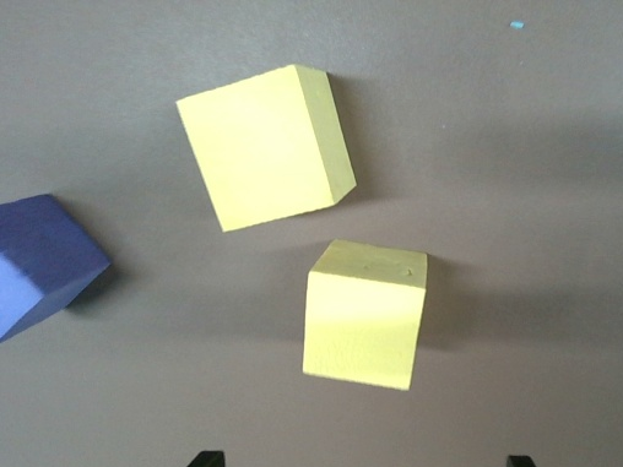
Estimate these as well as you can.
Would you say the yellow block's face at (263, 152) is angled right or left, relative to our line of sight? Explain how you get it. Normal (right, down, forward): (-0.26, 0.24, -0.94)
Result: Left.
